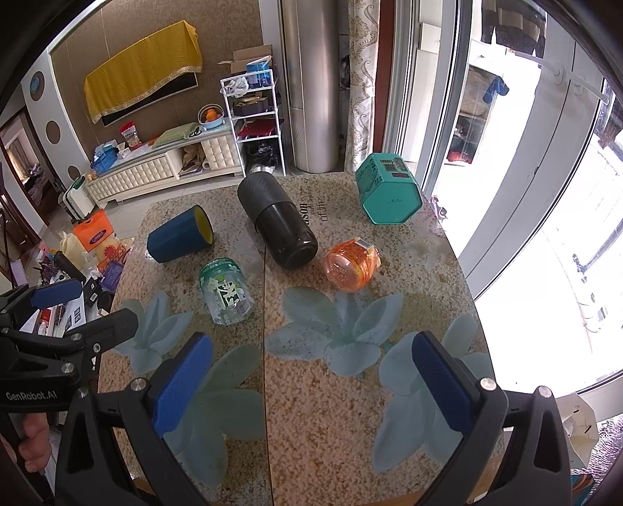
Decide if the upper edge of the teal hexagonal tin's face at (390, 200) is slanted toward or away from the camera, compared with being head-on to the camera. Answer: Toward the camera.
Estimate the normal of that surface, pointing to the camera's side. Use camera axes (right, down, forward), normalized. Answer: (0.05, 0.81, -0.58)
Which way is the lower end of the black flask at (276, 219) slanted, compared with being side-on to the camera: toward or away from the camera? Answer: Toward the camera.
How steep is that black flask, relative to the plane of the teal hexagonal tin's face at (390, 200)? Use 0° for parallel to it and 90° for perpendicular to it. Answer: 62°.
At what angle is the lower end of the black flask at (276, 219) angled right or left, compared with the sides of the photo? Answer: 31° right.
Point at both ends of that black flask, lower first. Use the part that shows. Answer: (304, 266) and (248, 172)
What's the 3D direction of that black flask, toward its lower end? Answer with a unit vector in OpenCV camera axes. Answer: (0.49, 0.77, -0.40)
